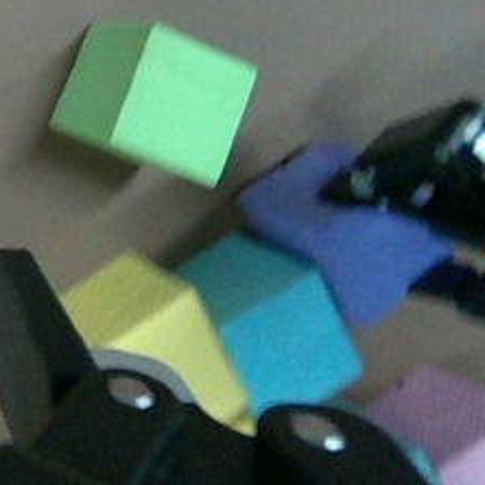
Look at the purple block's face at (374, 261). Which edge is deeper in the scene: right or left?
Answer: The right edge.
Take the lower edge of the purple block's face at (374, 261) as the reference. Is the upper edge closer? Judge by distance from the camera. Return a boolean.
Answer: True
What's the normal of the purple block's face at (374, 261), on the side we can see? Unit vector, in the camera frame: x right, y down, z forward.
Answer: (0.57, 0.27, -0.77)
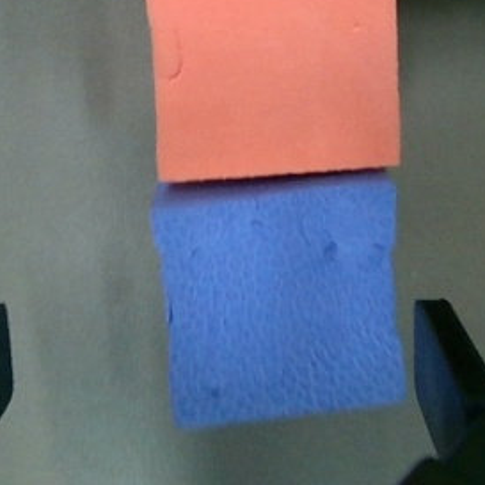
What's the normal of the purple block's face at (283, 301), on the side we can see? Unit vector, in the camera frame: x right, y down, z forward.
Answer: (0.03, 0.36, -0.93)
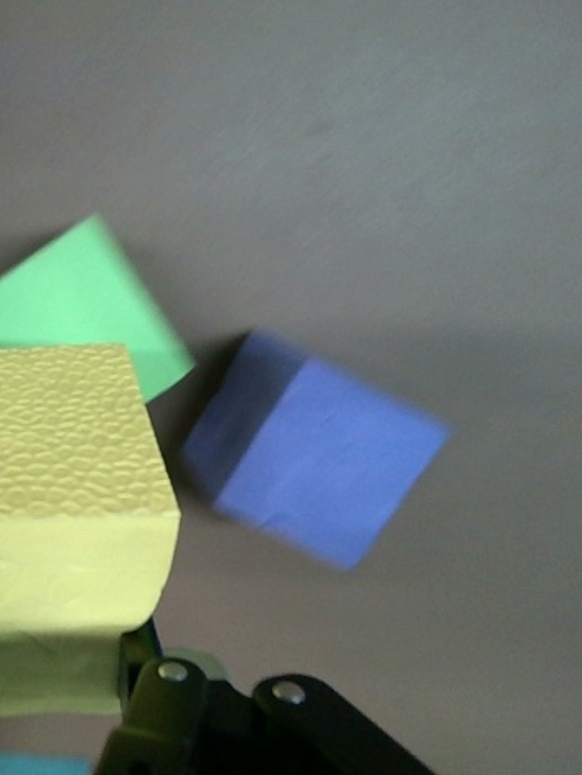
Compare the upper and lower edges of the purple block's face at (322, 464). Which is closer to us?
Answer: The upper edge.
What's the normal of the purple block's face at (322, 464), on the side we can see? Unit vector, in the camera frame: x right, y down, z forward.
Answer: (0.34, 0.25, -0.91)
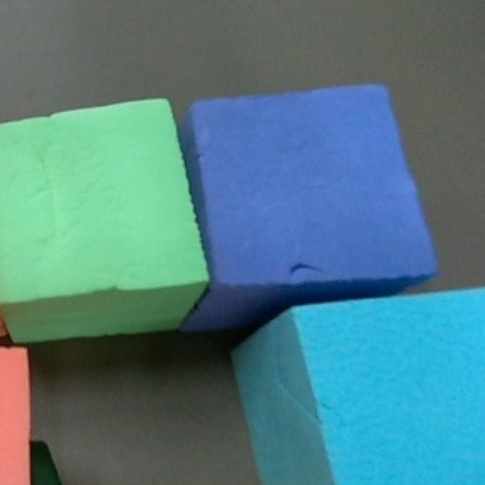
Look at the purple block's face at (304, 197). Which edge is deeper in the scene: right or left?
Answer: The right edge.
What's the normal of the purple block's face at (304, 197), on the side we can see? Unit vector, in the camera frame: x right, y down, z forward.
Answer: (0.26, -0.33, -0.91)
